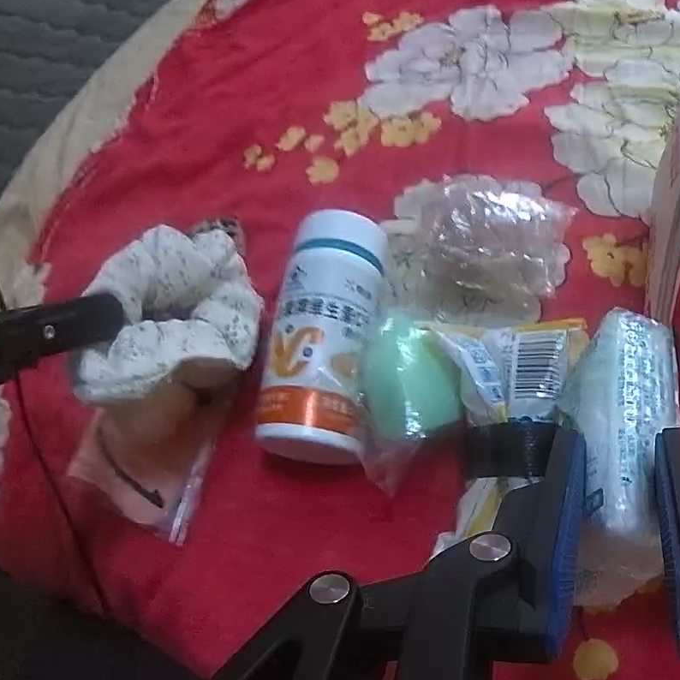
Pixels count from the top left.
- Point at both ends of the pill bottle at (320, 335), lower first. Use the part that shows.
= (300, 462) and (351, 211)
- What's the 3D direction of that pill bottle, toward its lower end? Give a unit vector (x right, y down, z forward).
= x=-0.18, y=0.90, z=-0.40
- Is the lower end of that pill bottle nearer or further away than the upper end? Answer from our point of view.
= Nearer
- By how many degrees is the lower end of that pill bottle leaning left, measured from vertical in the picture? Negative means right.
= 12
